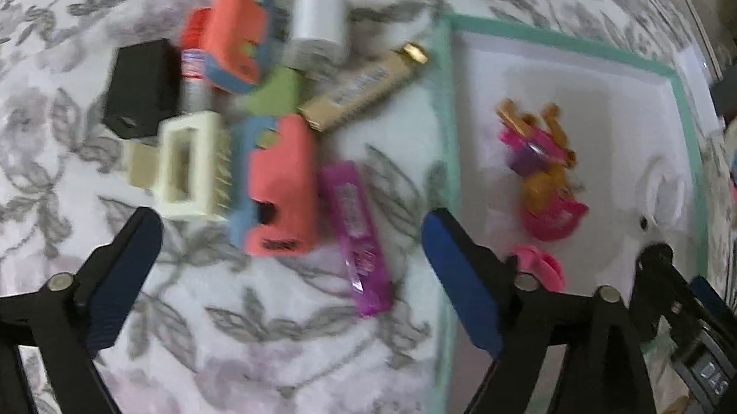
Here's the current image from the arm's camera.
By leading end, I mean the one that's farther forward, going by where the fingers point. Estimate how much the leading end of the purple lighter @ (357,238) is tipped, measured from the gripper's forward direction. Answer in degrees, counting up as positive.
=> 51
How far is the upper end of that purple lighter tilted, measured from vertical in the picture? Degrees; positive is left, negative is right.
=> 17
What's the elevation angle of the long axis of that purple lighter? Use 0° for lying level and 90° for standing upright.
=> 0°
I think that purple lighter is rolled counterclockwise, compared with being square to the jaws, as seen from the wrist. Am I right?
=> yes
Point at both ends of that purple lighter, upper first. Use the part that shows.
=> (333,163) and (379,313)
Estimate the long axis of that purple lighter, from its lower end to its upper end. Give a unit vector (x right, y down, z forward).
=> x=-0.32, y=-0.95, z=0.07
